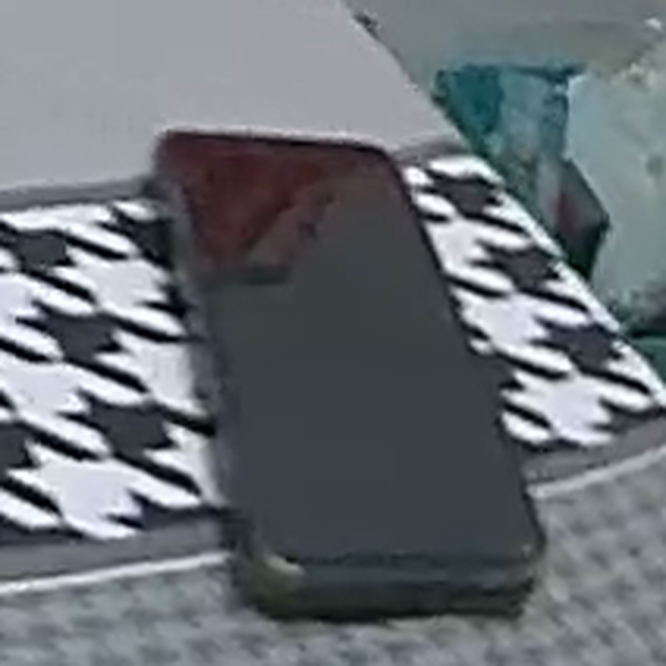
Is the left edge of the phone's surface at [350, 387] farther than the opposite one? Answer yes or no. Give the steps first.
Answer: Normal (right, down, forward): (0.31, -0.76, -0.58)
Result: No.
